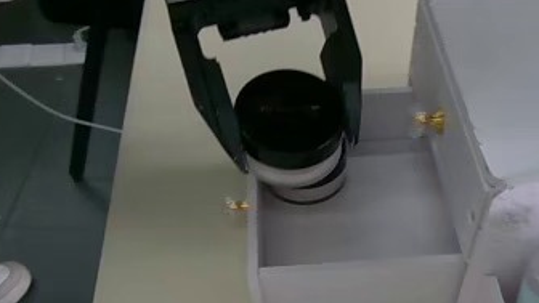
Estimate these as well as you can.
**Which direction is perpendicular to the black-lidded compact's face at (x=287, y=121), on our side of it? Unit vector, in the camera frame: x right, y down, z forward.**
[0.08, -0.42, -0.90]

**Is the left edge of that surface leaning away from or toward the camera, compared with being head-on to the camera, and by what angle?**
Toward the camera by 7 degrees.

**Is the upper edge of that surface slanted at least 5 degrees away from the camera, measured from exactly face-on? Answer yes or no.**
Yes.

